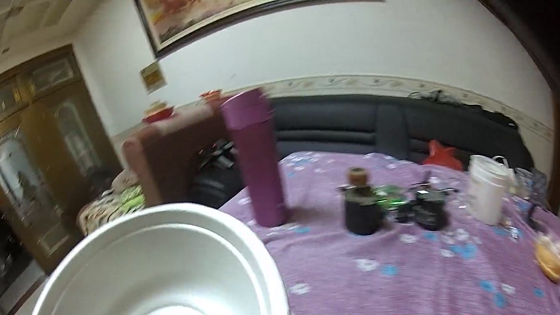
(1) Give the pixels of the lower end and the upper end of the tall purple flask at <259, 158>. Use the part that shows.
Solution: <272, 227> and <243, 91>
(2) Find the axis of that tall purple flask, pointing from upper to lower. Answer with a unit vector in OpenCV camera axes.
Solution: x=0.14, y=0.94, z=0.31
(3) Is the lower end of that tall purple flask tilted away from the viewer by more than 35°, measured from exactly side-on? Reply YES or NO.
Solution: NO
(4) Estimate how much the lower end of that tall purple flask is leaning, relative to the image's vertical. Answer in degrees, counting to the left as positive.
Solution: -12
